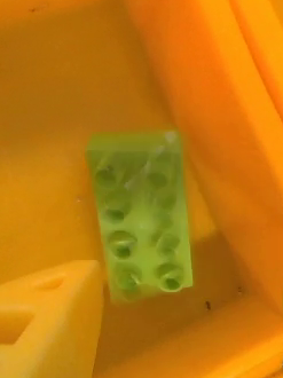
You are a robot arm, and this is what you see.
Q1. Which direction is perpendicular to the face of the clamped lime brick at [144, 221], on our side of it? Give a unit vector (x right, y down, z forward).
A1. [-0.03, 0.12, -0.99]

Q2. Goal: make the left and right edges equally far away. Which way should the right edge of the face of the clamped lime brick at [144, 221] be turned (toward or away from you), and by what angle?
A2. Turn it away from me by 2 degrees

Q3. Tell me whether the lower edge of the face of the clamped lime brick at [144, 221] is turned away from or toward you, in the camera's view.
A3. Away

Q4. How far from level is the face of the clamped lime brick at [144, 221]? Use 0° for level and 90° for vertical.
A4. 14 degrees

